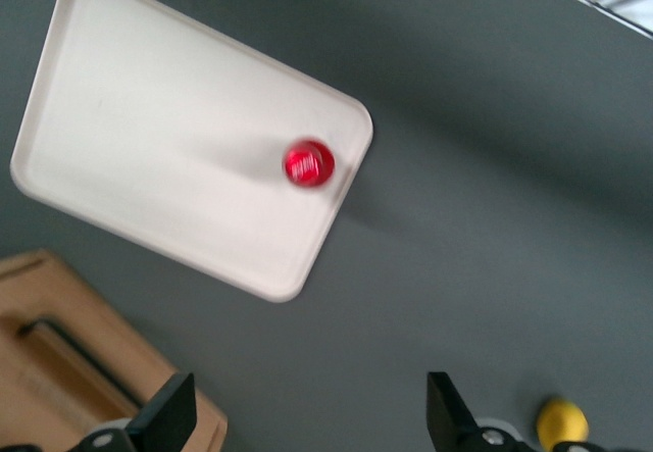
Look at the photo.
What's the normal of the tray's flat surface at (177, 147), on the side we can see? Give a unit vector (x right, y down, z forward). [0.01, 0.18, -0.98]
